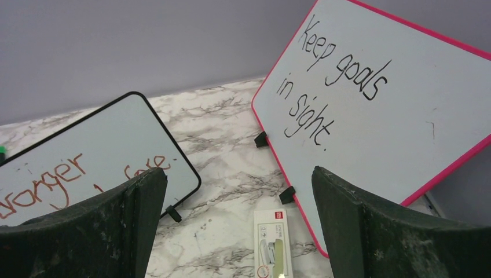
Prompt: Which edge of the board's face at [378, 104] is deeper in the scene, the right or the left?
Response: left

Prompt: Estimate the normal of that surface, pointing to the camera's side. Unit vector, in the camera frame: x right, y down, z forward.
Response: (-0.82, -0.26, -0.50)

